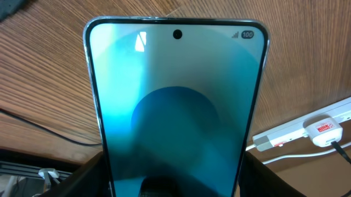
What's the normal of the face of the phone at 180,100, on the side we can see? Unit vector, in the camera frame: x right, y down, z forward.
x=-0.02, y=0.38, z=-0.92
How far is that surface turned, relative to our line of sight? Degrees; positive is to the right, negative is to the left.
0
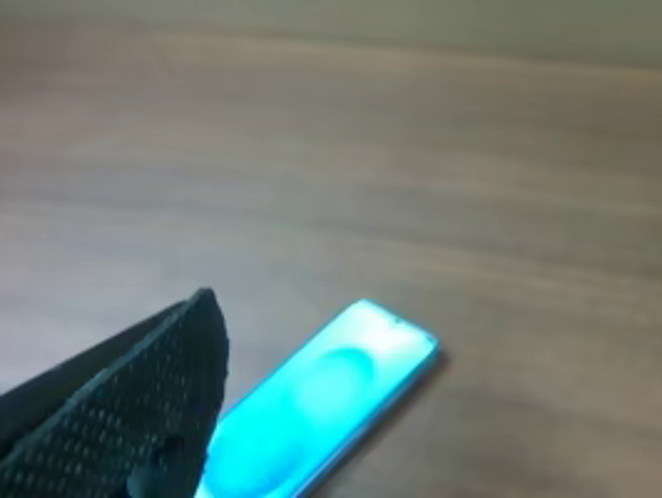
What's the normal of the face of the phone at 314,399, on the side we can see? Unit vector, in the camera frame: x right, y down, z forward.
x=-0.26, y=-0.74, z=-0.62
